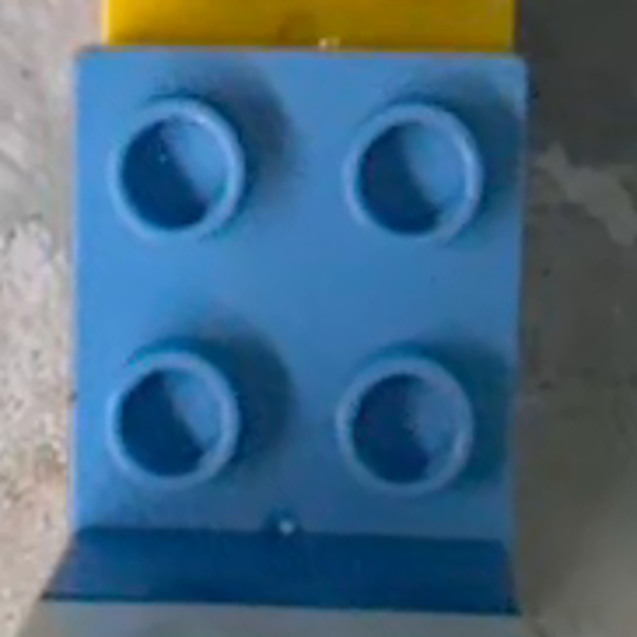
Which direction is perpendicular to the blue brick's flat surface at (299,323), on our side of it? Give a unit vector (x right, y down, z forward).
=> x=-0.09, y=0.12, z=-0.99
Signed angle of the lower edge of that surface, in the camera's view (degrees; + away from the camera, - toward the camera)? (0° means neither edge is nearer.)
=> 7
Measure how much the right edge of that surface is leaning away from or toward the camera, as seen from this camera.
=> Toward by 6 degrees
